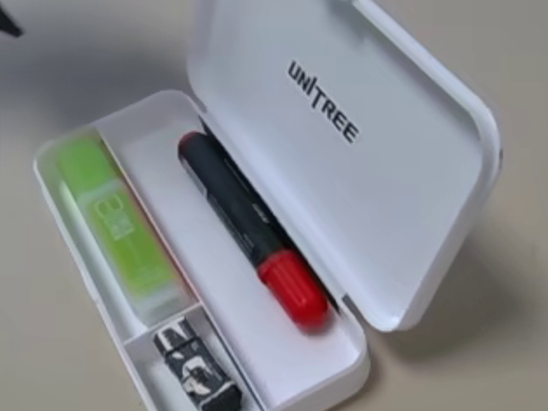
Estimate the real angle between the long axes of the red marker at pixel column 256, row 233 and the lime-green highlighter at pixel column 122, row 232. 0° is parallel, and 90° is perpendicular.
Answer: 1°.
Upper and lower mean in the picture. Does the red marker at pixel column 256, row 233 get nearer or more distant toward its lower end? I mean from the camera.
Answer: Nearer.
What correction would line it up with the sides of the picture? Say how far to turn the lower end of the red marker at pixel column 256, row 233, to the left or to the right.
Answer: Turn it left by 35°.
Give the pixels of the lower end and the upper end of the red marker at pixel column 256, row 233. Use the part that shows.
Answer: column 321, row 324 and column 187, row 134
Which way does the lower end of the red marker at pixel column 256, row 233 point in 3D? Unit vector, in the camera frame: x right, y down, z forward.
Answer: [0.45, 0.59, -0.67]
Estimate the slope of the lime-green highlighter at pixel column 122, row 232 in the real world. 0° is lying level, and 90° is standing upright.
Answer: 1°.
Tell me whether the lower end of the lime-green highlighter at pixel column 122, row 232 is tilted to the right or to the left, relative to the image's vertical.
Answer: Right.
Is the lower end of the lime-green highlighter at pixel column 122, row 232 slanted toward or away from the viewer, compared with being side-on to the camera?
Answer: Toward.
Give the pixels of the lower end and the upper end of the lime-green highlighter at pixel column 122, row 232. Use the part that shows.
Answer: column 170, row 315 and column 71, row 142
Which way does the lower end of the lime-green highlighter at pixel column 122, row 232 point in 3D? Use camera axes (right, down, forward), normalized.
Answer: [0.46, 0.59, -0.67]
